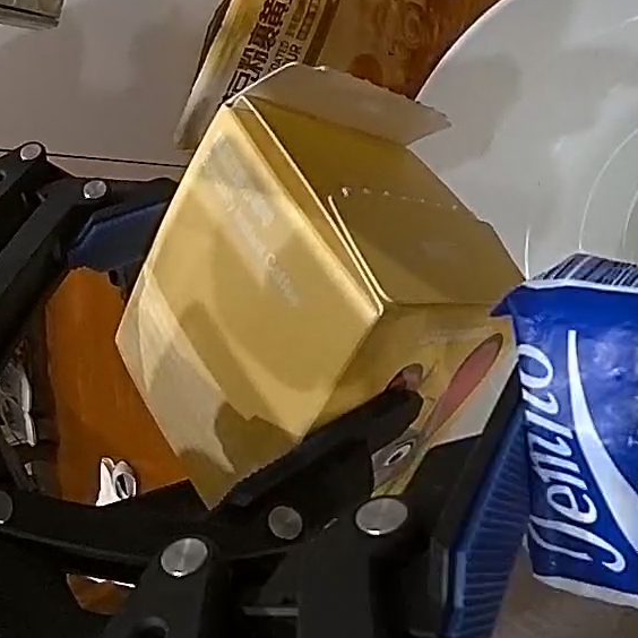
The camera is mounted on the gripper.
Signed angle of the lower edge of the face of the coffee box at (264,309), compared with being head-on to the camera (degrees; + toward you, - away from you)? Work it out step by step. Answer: Normal (right, down, forward): x=-0.65, y=-0.01, z=-0.76
Result: 2
